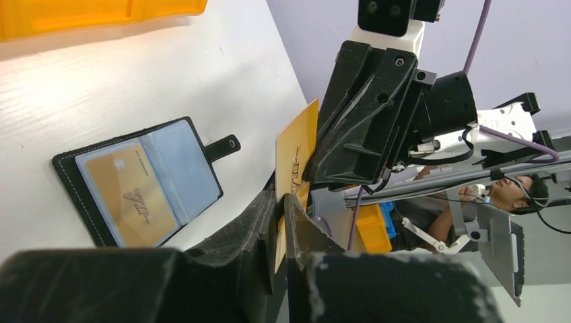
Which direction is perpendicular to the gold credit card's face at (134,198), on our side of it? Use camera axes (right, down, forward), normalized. x=0.89, y=-0.23, z=-0.40
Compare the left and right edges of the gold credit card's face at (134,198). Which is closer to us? left
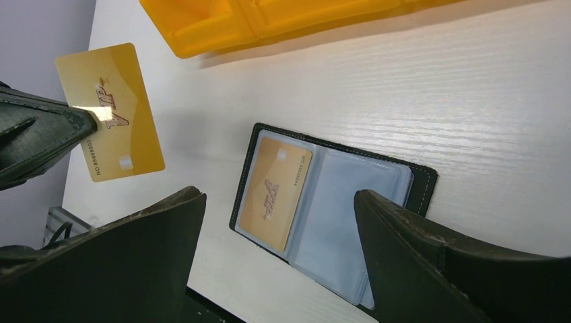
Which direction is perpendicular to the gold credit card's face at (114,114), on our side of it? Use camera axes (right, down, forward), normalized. x=-0.01, y=0.17, z=-0.99
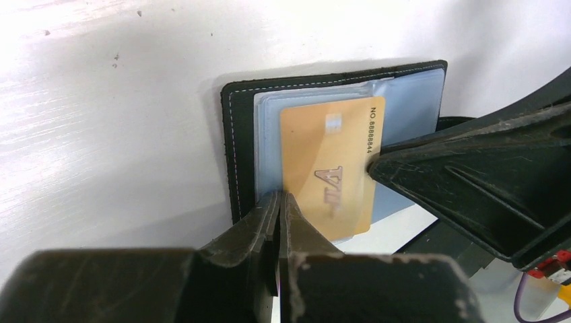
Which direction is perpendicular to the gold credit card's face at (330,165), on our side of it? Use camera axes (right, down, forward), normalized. x=0.39, y=0.35, z=-0.85
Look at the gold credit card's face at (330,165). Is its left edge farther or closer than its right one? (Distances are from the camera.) closer
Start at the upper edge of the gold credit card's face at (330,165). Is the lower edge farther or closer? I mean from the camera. farther
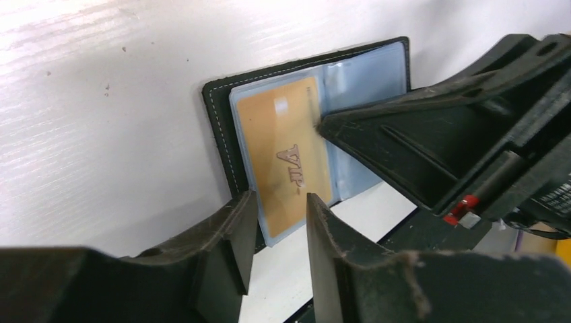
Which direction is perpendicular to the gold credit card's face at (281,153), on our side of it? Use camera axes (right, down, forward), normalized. x=0.54, y=0.25, z=-0.81
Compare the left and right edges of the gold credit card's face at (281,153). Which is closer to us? left
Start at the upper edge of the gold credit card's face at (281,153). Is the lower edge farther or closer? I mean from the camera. farther
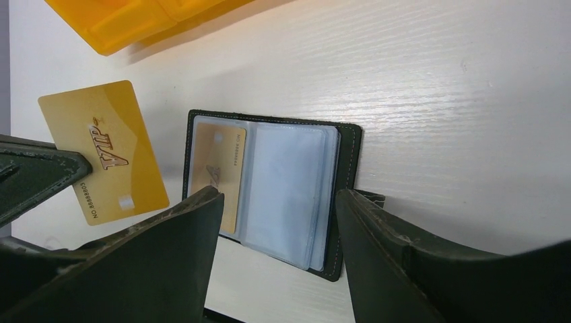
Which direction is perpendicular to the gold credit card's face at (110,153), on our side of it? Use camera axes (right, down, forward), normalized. x=0.17, y=0.20, z=-0.96
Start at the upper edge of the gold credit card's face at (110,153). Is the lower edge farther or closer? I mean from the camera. farther
